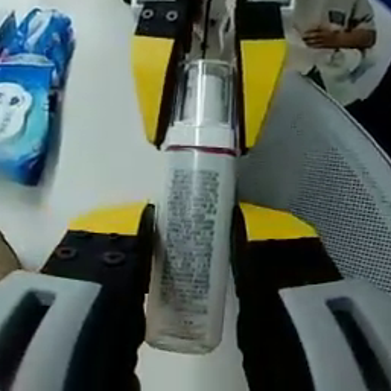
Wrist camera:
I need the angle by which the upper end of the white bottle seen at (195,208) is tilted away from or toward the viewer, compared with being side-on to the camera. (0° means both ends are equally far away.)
Away from the viewer by 12 deg
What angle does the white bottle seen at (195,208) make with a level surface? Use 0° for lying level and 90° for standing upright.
18 deg
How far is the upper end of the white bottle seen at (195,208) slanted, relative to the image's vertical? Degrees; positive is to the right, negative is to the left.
5
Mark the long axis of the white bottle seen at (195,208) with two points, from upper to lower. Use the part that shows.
(207,60) and (181,352)
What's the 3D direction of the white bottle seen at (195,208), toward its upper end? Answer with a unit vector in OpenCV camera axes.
(0.09, -0.97, 0.21)
